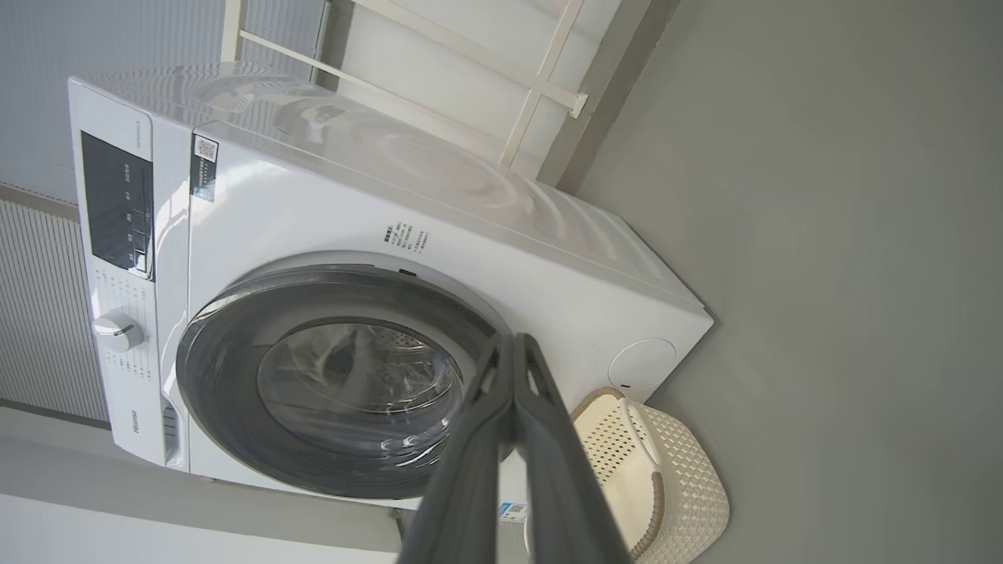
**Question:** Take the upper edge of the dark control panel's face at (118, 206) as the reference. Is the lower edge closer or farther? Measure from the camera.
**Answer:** farther

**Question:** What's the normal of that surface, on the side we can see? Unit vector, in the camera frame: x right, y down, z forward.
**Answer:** x=-0.06, y=0.47, z=-0.88

